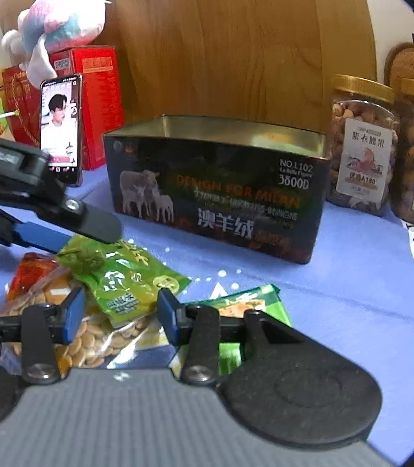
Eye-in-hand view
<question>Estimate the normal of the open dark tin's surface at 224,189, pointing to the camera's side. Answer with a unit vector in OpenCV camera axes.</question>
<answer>[-0.39, 0.47, -0.79]</answer>
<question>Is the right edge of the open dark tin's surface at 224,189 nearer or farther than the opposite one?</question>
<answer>Nearer.</answer>
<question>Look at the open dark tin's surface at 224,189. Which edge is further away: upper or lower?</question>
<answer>Lower.</answer>
